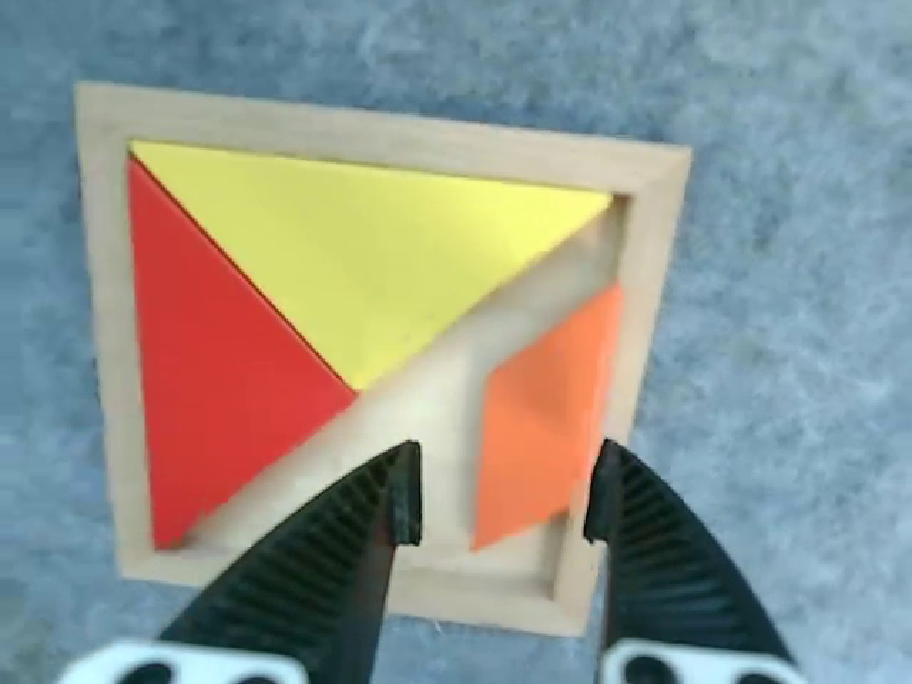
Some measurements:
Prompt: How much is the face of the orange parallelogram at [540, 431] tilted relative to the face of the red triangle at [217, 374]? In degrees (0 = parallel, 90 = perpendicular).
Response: 14°

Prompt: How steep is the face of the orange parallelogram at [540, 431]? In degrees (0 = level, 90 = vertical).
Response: 14°

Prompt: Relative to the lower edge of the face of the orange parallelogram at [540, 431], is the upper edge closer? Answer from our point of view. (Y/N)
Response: Y

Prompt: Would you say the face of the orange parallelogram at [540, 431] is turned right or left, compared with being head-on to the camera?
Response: Left

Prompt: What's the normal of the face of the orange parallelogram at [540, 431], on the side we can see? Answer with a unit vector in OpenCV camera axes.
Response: [-0.32, 0.30, -0.90]

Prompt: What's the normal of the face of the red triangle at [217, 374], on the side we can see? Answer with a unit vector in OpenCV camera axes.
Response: [-0.09, 0.34, -0.94]

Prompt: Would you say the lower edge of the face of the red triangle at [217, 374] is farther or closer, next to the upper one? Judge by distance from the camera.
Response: Farther

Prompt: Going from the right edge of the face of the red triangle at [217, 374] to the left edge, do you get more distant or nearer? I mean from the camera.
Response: More distant

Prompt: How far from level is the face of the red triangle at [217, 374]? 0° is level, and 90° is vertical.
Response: 1°

